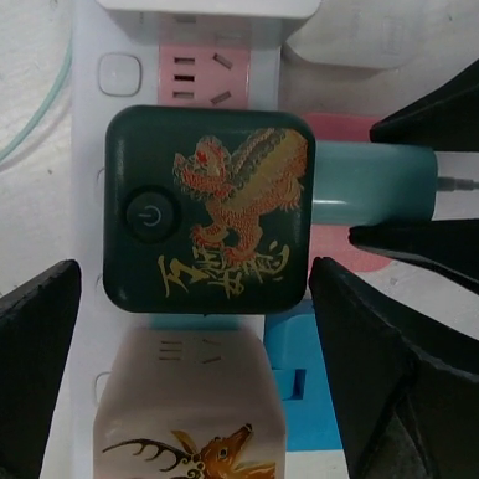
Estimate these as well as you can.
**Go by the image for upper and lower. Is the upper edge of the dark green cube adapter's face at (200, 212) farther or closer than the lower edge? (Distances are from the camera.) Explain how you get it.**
Normal (right, down, forward): (0.07, 0.23, -0.97)
Result: Closer

